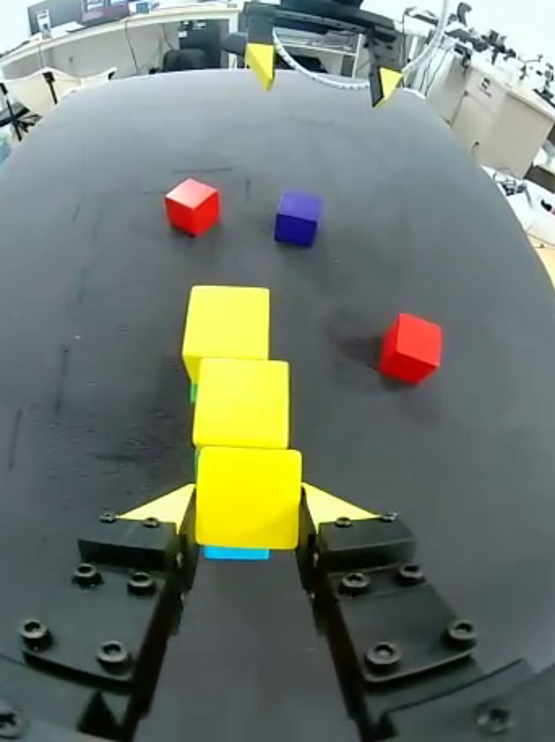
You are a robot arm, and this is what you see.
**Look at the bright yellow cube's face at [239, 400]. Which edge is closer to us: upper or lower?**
The lower edge

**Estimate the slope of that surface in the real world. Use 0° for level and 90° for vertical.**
1°

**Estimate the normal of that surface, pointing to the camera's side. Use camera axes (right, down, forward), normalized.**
(0.11, -0.37, -0.92)

